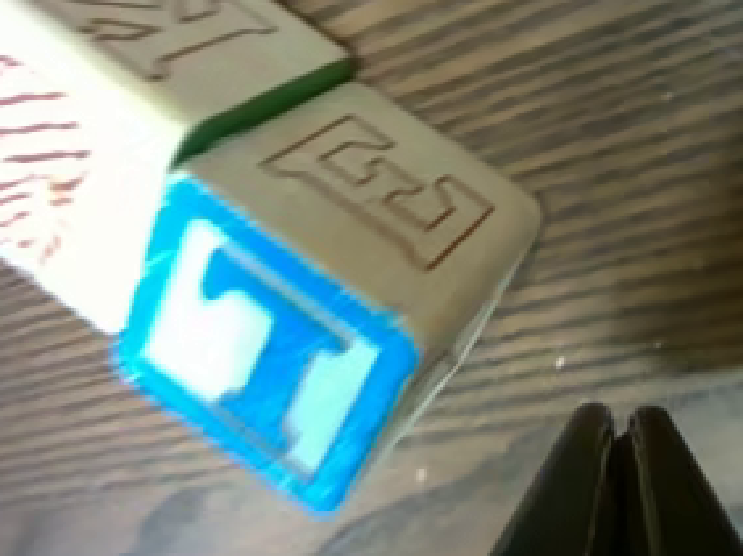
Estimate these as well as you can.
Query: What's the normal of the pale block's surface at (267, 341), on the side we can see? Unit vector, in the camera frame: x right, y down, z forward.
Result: x=-0.49, y=0.42, z=-0.76
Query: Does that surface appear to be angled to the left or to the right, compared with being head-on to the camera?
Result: Left.
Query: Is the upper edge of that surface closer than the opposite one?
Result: Yep.
